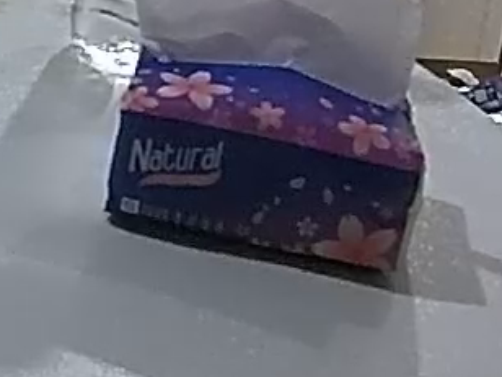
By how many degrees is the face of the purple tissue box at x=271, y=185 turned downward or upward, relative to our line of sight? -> 21 degrees downward
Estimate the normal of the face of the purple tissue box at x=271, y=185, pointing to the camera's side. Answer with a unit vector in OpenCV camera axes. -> x=-0.05, y=0.36, z=-0.93
